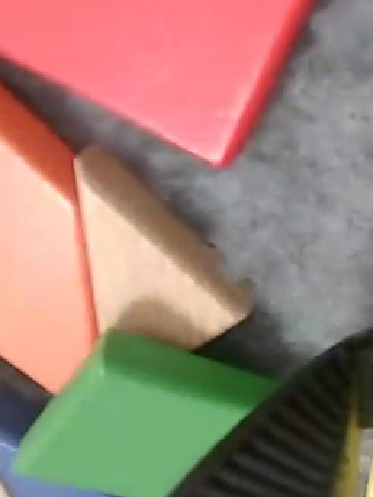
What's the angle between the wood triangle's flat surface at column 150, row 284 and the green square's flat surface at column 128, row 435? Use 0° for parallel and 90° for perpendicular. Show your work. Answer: Normal (right, down, forward): (-0.38, 0.55, -0.74)
Other normal: (-0.19, 0.62, -0.77)
Result: 12°
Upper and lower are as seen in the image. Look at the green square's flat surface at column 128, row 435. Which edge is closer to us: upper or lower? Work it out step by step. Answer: Normal (right, down, forward): (-0.19, 0.62, -0.77)
Result: upper
